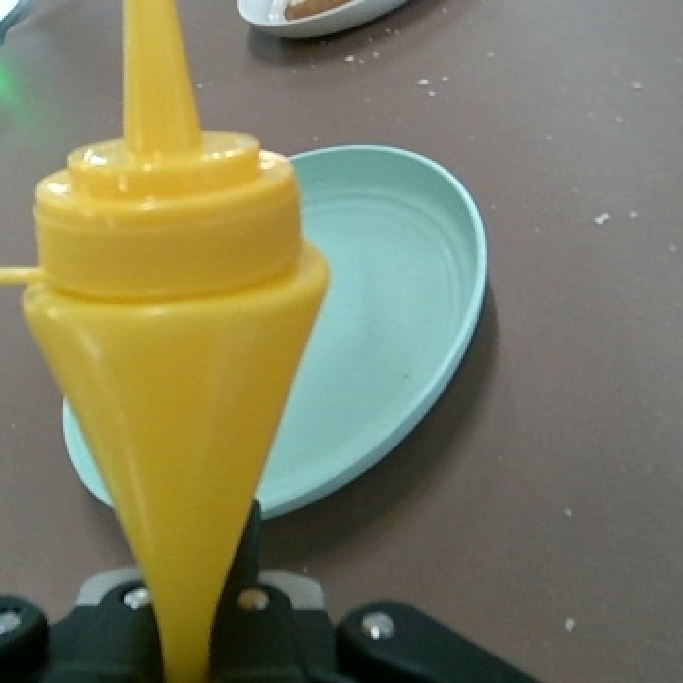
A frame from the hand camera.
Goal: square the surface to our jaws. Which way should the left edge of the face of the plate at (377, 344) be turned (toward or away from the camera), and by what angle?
Turn it 30° toward the camera
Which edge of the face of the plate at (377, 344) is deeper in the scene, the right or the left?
The left edge
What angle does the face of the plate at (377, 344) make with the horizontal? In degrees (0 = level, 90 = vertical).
2°
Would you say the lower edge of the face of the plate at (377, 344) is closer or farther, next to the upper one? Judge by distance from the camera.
Closer
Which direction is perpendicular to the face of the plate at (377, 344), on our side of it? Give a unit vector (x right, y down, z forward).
(-0.45, -0.59, -0.67)
